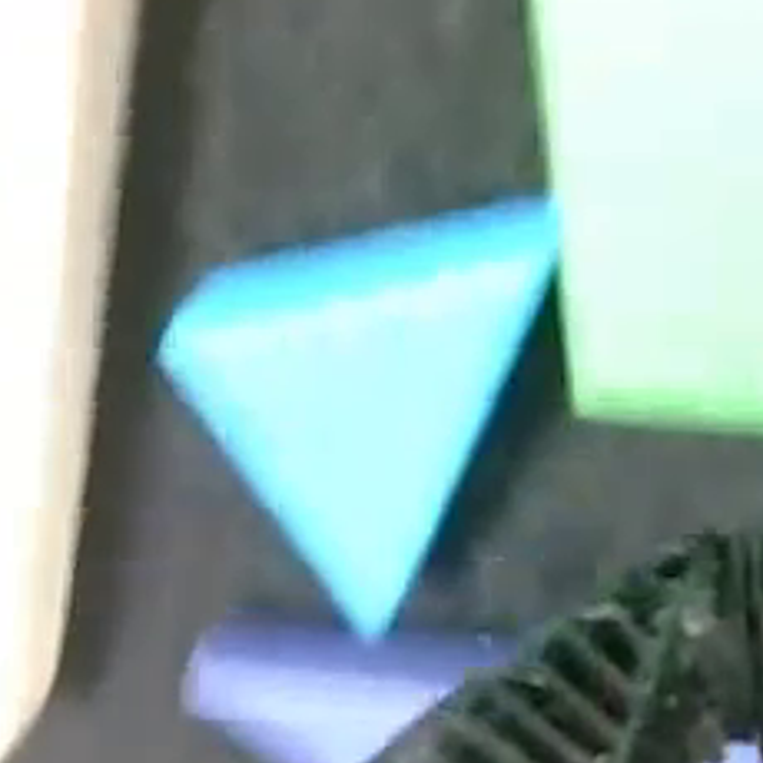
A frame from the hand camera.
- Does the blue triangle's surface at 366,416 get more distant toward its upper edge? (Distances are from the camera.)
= No
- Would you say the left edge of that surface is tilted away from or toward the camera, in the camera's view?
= Away
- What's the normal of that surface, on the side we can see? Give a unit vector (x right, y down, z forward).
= (-0.32, 0.56, -0.77)
